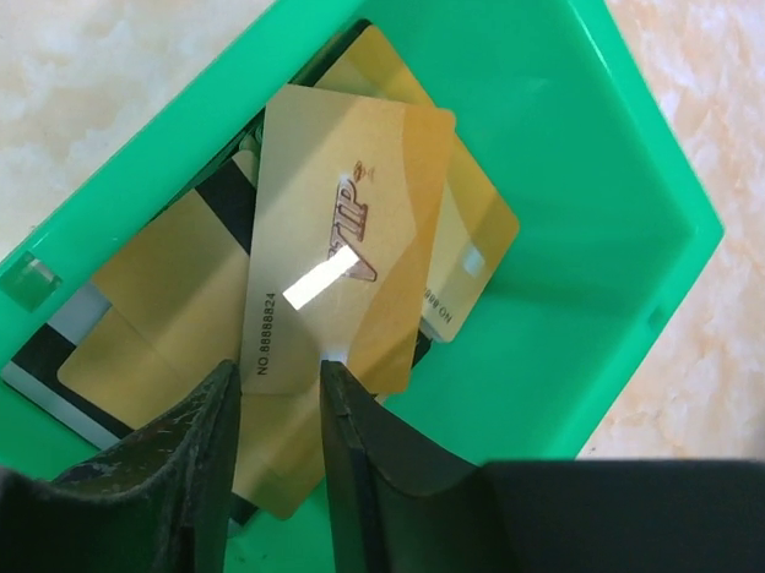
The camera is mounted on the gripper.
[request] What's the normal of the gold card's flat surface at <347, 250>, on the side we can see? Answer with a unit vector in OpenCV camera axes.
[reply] x=0.40, y=0.22, z=-0.89
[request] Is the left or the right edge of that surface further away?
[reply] the right edge
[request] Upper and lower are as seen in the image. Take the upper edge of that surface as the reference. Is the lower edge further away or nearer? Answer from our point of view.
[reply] further away
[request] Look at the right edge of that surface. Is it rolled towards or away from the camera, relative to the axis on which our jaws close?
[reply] away from the camera
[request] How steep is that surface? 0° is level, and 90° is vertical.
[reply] 12°
